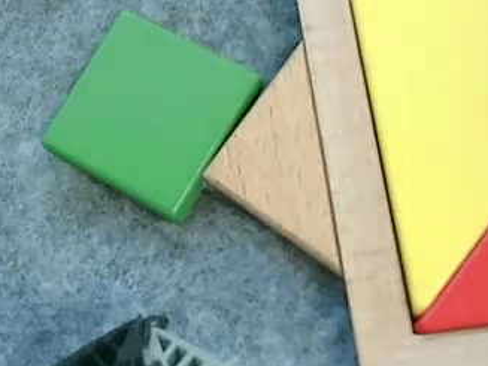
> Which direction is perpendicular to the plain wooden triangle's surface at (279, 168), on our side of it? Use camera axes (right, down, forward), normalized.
[-0.10, -0.24, -0.97]
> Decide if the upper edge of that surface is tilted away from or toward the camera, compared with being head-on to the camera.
Away
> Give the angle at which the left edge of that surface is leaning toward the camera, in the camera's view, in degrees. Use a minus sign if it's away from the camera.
-3
